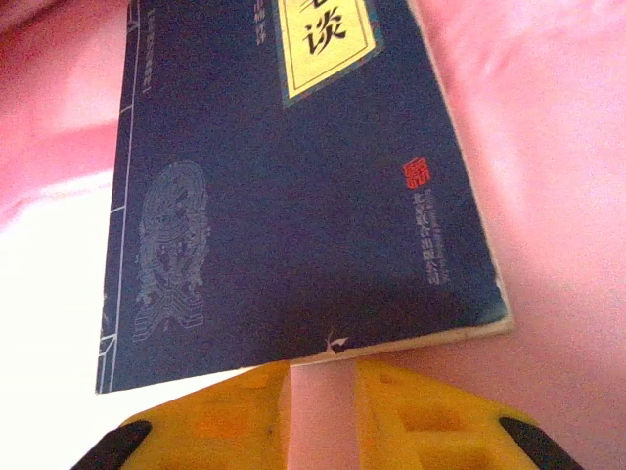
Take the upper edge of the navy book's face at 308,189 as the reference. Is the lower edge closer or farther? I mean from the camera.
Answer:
Closer.
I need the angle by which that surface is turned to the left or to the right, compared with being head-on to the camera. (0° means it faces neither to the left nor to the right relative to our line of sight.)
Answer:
30° left.
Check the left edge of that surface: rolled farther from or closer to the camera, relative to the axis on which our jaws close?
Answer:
Farther.
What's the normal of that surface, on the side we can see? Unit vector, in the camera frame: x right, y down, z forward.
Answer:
x=-0.45, y=-0.26, z=-0.85
